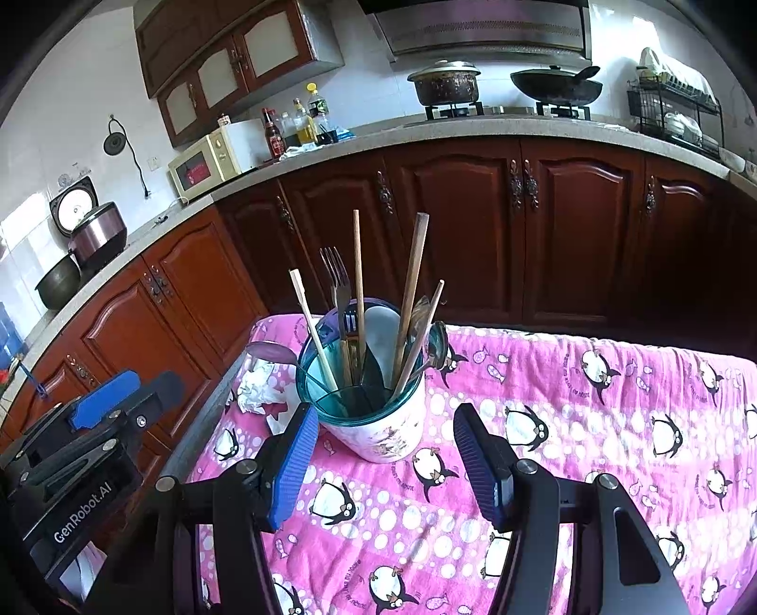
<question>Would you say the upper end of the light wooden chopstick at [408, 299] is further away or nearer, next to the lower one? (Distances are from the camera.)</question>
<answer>Nearer</answer>
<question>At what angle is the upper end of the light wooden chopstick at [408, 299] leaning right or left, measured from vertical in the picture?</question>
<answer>10 degrees right</answer>
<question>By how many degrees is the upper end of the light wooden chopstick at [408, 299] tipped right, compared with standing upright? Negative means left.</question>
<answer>20</answer>
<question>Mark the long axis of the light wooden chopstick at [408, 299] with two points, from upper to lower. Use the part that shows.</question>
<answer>[422, 213] and [393, 385]</answer>
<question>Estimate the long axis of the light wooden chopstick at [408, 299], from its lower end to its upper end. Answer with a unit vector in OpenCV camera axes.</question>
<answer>(0.10, -0.87, -0.49)</answer>
